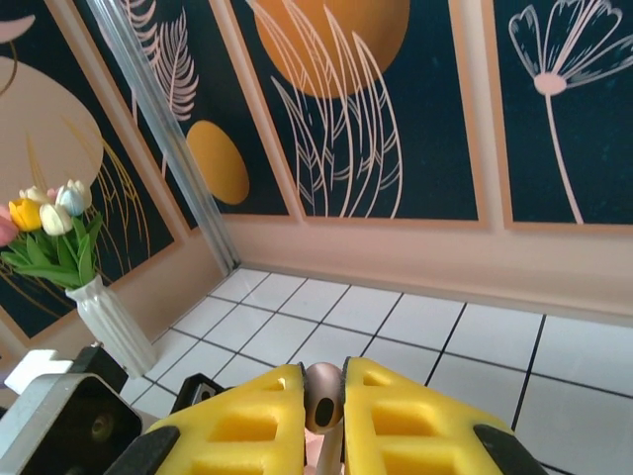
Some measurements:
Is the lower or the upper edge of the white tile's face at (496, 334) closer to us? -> lower
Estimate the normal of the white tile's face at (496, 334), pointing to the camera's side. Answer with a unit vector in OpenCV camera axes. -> (-0.30, -0.85, -0.44)
